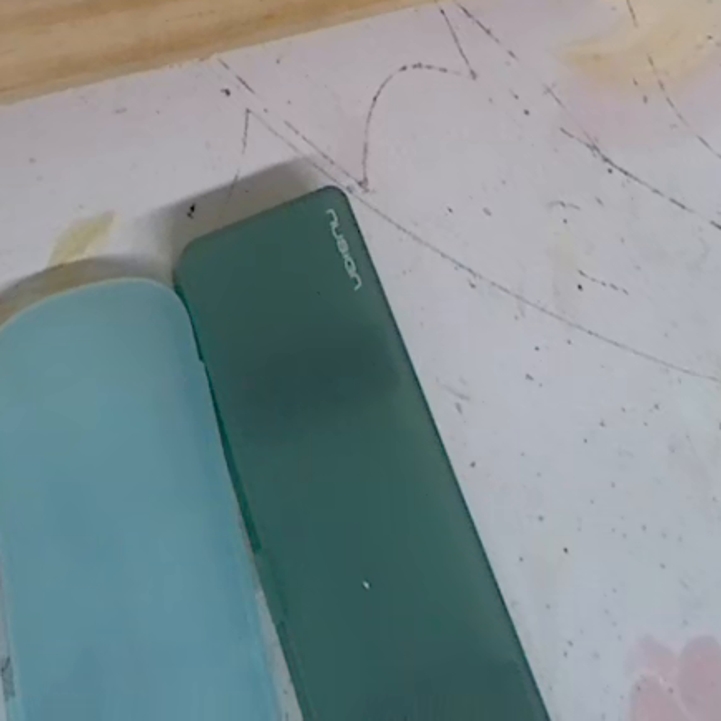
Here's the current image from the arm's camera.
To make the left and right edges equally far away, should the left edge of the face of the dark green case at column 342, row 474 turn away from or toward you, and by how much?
turn it 15 degrees away from me

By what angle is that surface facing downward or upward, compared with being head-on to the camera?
6 degrees up

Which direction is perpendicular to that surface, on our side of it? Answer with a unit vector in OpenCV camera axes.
(0.28, -0.17, -0.95)

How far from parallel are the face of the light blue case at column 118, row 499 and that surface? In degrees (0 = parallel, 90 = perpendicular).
2 degrees

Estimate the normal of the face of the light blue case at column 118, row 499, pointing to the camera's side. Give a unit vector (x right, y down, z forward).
(0.30, -0.16, -0.94)

